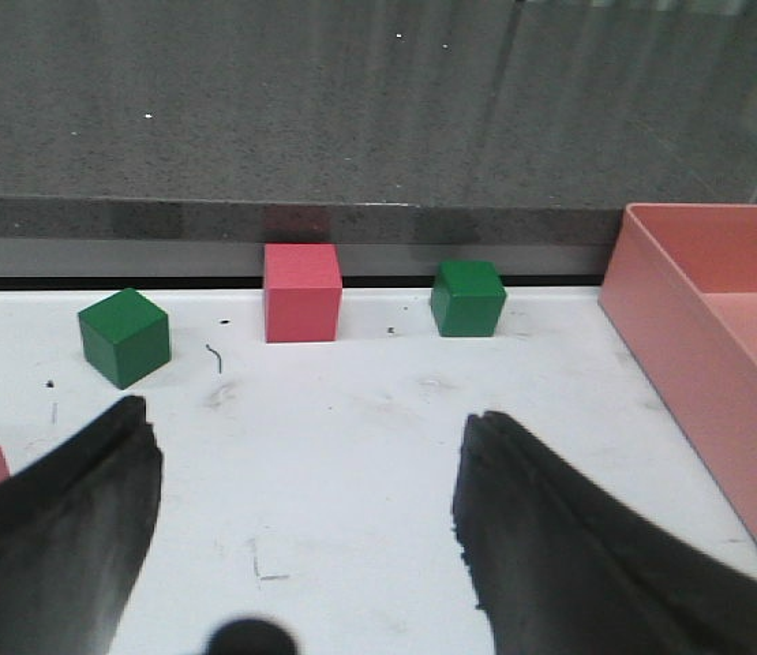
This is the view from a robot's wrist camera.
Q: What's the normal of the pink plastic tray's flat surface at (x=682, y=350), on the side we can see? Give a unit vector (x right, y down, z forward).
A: [-0.98, 0.05, -0.19]
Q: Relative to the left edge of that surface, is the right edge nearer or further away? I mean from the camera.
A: Nearer
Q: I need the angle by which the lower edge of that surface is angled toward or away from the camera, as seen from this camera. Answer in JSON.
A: {"direction": "away", "degrees": 7}
